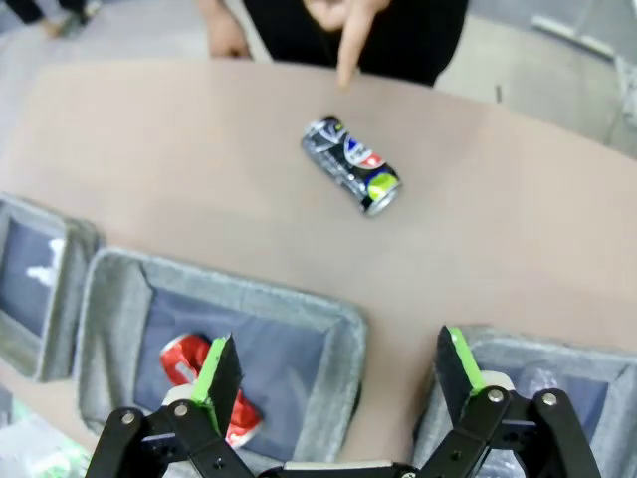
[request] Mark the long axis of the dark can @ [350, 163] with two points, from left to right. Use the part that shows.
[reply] [309, 127] and [391, 200]
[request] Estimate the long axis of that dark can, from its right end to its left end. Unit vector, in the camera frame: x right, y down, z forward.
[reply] x=-0.68, y=-0.69, z=0.25
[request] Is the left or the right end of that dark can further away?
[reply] Left
